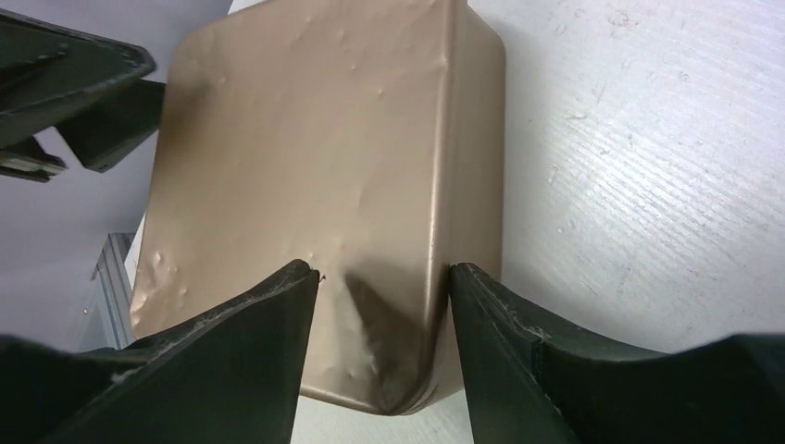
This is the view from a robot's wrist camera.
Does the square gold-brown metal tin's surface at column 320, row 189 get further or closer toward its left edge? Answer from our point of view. further
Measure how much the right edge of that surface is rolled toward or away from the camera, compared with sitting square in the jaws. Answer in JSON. {"direction": "toward", "degrees": 30}
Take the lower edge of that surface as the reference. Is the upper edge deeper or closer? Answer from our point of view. deeper
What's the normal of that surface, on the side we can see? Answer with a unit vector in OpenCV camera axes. (-0.49, -0.13, -0.86)
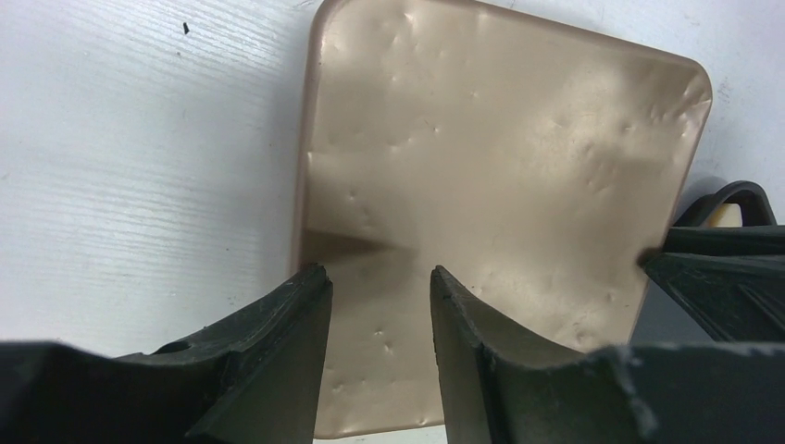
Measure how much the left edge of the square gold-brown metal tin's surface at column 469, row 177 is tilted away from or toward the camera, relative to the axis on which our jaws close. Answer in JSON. {"direction": "toward", "degrees": 19}
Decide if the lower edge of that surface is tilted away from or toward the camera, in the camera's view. away
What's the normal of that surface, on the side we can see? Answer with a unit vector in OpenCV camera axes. (0.31, 0.26, -0.91)
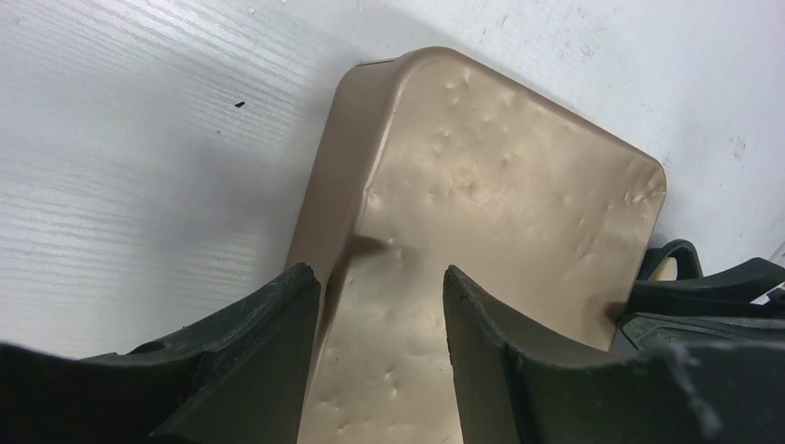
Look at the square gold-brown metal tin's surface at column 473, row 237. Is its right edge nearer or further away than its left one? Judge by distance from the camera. further away
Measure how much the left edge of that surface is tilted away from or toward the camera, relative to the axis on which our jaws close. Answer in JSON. {"direction": "toward", "degrees": 26}
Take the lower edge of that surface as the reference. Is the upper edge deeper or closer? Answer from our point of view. closer
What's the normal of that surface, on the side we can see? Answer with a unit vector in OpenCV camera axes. (0.43, 0.24, -0.87)
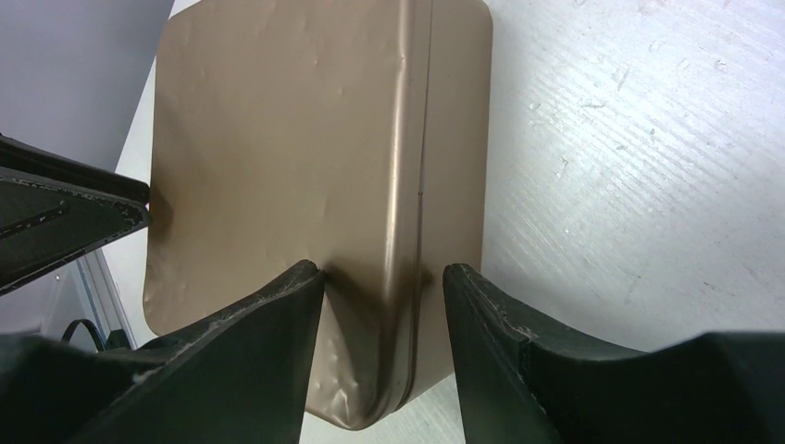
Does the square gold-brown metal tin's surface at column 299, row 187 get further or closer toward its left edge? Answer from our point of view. further
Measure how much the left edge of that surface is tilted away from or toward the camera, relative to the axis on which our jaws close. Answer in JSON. {"direction": "away", "degrees": 35}
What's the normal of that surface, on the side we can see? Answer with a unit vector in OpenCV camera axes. (-0.57, -0.02, -0.82)
